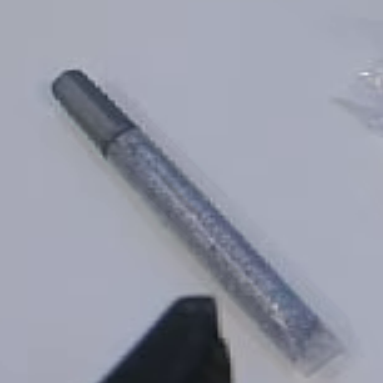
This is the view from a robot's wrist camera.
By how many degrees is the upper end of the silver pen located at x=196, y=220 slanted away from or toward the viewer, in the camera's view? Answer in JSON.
{"direction": "away", "degrees": 28}
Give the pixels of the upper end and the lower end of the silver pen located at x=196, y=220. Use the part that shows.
x=61, y=74 and x=330, y=365
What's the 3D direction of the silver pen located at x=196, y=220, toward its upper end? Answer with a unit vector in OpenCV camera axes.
(-0.60, -0.65, 0.47)
